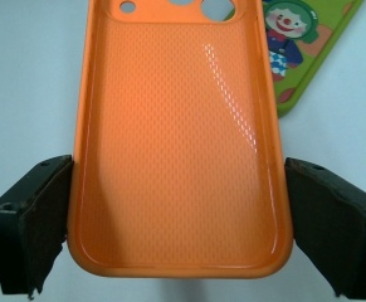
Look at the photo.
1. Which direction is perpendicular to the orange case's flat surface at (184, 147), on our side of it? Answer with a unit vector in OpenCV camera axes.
(0.12, -0.33, -0.94)
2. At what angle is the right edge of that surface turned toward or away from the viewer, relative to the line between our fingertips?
0°.
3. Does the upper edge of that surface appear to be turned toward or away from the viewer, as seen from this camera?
Away.
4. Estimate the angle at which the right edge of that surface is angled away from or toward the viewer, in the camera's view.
8° away.
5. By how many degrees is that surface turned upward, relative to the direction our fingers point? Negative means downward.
37
